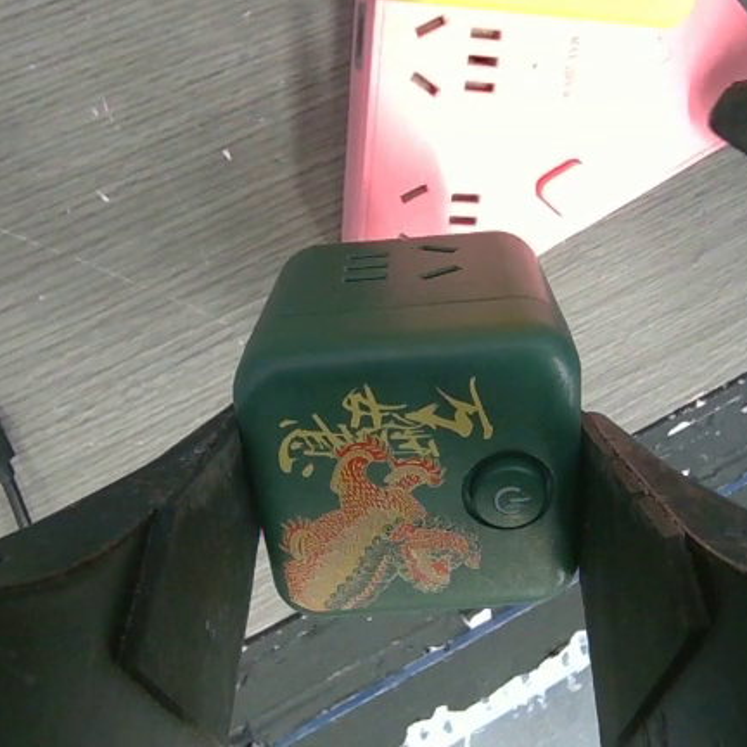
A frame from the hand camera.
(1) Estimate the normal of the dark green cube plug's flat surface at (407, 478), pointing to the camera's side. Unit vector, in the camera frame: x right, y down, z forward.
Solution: [-0.05, 0.41, -0.91]
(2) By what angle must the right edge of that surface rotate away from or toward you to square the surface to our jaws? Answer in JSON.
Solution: {"turn": "toward", "degrees": 1}
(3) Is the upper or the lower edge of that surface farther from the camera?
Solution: Lower.
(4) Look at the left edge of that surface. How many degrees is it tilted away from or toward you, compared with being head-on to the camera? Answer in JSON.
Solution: {"direction": "away", "degrees": 1}
